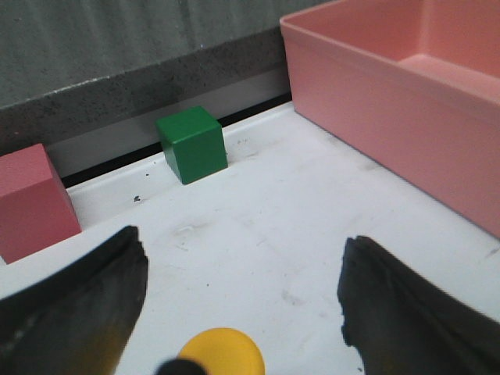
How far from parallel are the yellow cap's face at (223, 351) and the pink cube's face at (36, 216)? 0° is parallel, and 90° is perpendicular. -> 85 degrees
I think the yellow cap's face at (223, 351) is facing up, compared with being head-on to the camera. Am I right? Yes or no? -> yes
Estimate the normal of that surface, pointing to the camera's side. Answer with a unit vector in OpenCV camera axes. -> (0.01, -0.73, -0.68)
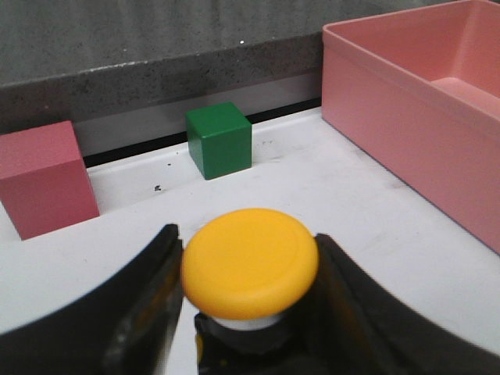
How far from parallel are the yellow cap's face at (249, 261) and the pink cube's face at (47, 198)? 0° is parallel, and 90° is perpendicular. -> 84 degrees
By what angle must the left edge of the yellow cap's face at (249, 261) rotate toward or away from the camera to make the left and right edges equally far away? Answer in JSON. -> {"turn": "toward", "degrees": 4}
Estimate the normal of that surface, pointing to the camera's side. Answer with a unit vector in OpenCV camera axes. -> (-0.05, -0.82, -0.57)
